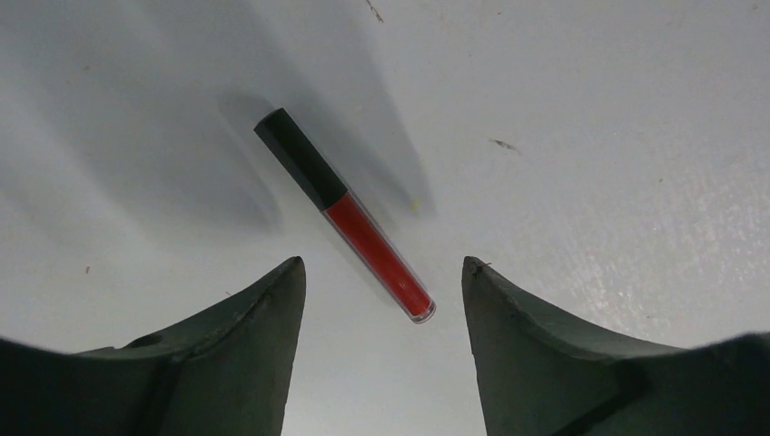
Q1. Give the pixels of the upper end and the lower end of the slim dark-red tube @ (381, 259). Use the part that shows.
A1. (335, 201) and (428, 318)

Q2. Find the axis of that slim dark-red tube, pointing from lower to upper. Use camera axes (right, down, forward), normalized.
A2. (-0.57, -0.75, -0.32)

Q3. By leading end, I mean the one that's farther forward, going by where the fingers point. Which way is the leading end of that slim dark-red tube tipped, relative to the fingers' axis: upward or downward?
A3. upward

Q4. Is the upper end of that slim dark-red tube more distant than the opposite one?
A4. no

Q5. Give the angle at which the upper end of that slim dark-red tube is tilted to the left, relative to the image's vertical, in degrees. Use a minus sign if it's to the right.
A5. 39

